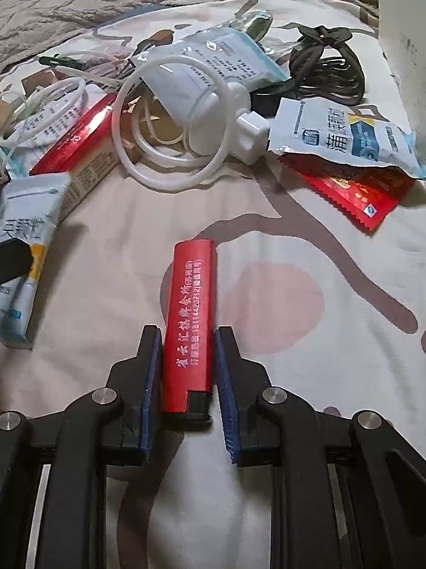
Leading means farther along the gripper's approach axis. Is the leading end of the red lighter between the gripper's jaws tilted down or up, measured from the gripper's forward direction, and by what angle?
40° up
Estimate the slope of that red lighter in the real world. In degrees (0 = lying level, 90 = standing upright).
1°
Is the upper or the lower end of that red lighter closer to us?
lower
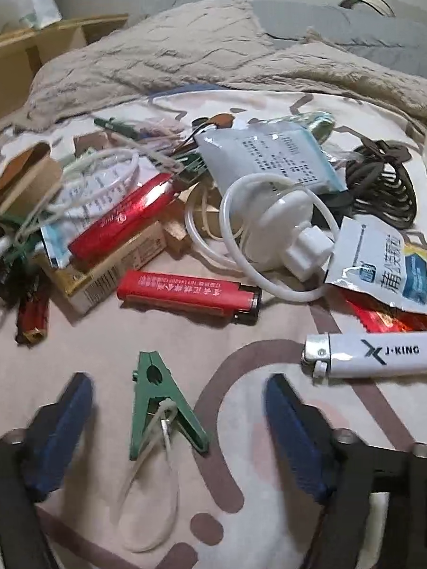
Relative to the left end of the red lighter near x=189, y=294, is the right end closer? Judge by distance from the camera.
yes
